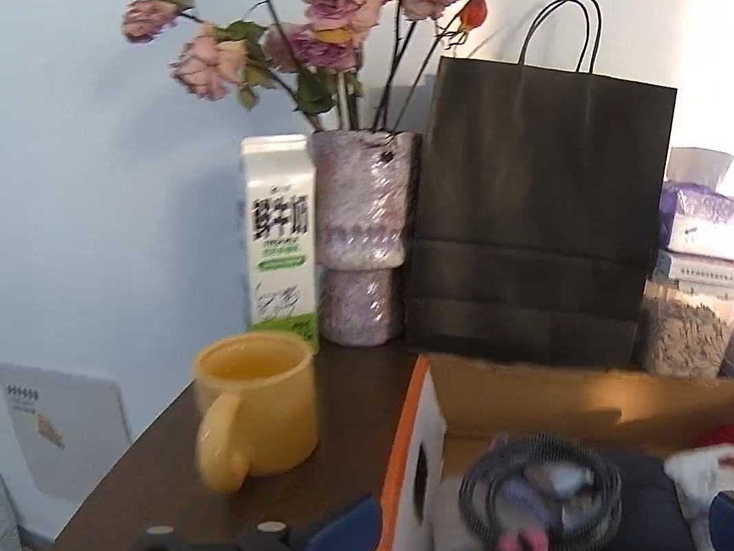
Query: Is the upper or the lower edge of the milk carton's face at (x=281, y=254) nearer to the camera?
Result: Upper.
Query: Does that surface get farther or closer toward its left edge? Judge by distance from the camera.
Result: Closer.
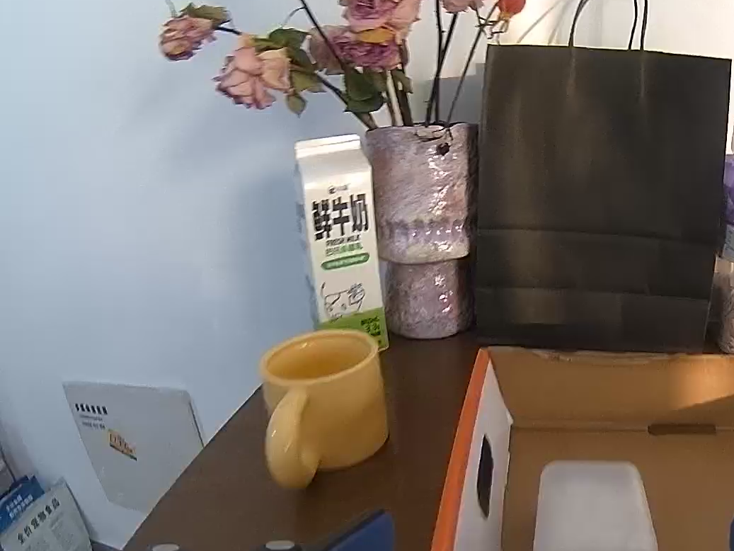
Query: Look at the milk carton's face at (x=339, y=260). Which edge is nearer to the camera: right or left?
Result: Left.
